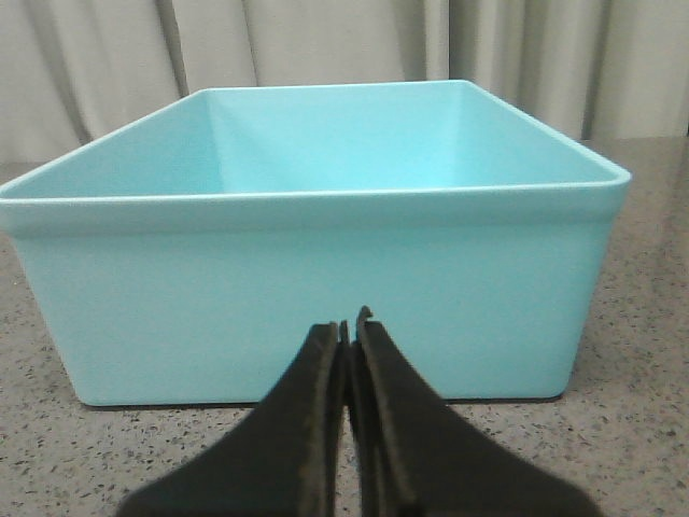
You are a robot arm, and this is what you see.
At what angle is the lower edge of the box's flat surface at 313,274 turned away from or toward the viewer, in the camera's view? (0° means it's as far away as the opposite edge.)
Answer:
Away from the viewer by 33 degrees
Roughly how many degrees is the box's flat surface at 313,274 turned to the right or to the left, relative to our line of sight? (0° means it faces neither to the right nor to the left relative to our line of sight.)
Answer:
To the left by 5 degrees
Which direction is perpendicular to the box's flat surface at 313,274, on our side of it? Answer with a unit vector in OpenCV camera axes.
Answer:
(-0.03, 0.52, -0.85)
